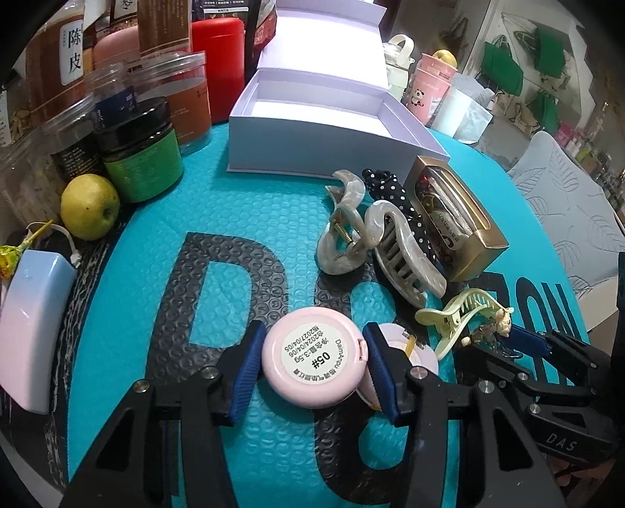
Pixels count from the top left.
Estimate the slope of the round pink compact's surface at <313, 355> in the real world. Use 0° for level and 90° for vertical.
12°
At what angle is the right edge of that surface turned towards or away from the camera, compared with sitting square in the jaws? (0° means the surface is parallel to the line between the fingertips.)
towards the camera by 3°
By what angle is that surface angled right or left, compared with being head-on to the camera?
left by 1°
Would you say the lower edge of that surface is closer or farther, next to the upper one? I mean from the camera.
closer
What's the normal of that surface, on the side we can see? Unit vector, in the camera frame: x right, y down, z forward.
[-0.03, -0.64, -0.77]
